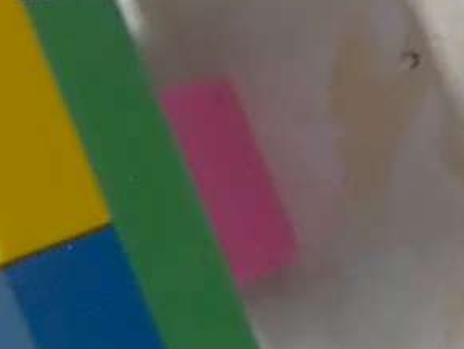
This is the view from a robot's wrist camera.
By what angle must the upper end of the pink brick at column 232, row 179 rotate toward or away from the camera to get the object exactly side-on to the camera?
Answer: Turn it toward the camera by 1 degree
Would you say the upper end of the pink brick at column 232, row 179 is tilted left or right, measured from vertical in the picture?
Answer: Left
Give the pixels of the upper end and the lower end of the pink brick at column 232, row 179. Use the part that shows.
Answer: column 193, row 82 and column 272, row 275
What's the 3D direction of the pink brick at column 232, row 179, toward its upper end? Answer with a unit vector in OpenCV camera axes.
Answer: x=-0.39, y=-0.92, z=0.03
